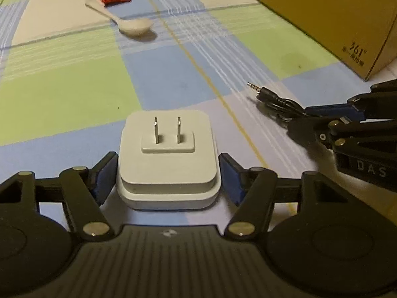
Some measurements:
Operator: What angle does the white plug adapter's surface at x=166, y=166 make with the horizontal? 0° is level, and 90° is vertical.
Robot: 2 degrees.
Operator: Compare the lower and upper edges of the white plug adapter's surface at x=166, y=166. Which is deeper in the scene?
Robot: Upper.
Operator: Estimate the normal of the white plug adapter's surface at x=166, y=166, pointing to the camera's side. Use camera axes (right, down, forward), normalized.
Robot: (0.09, -0.53, -0.84)
